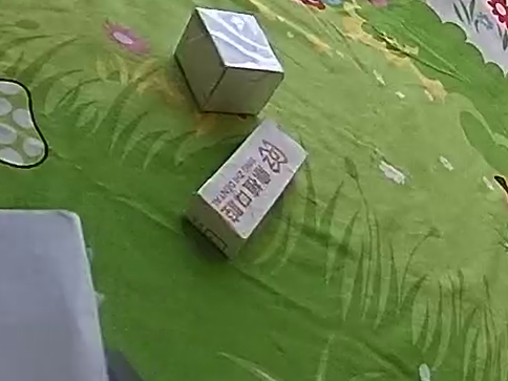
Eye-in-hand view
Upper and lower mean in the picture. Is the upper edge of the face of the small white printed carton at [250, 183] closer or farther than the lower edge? Farther.
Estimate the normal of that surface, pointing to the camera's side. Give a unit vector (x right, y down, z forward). x=0.50, y=-0.58, z=-0.65
